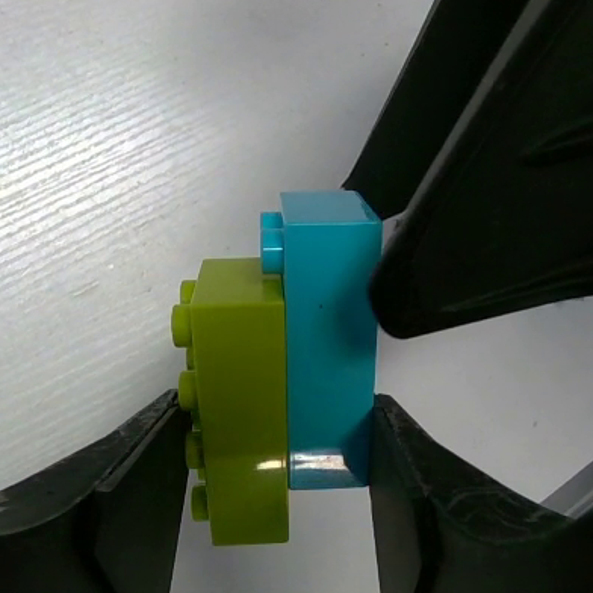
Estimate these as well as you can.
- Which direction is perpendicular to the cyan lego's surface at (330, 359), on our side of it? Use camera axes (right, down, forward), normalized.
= x=0.06, y=0.32, z=-0.94
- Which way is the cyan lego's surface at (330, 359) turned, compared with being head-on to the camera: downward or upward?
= down
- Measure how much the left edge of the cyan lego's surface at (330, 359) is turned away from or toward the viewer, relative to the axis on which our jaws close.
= toward by 4°
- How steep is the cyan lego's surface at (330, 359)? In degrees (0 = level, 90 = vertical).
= 25°
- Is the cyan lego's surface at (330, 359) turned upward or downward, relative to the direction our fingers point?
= up
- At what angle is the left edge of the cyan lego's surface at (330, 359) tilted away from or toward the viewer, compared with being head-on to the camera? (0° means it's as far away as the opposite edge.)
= toward by 7°
